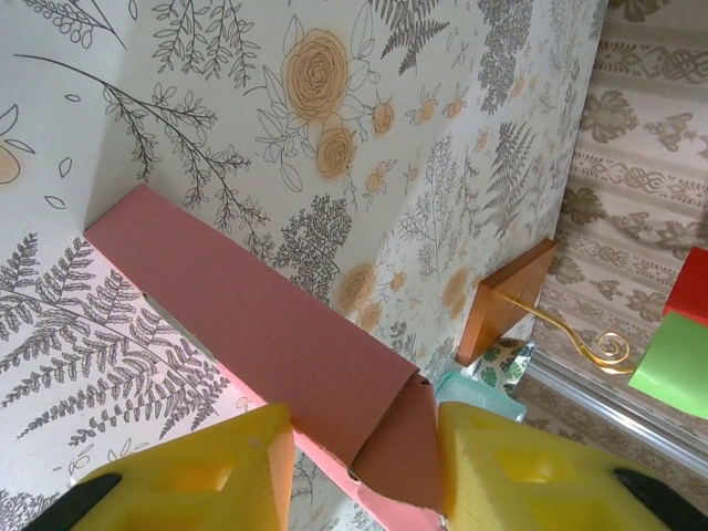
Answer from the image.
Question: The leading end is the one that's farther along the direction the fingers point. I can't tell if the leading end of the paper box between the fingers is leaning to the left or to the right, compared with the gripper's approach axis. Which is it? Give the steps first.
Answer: Ends: left <116, 204>; right <457, 497>
Axis, right to left (right, down, forward): x=-0.73, y=-0.47, z=0.49
Fingers: x=0.01, y=-0.43, z=0.90
Result: To the left.

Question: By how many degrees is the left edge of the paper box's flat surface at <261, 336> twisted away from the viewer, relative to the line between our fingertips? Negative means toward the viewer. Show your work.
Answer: Normal (right, down, forward): x=-0.23, y=-0.54, z=-0.81
Line between the fingertips: x=1.00, y=-0.02, z=-0.02
Result: 12

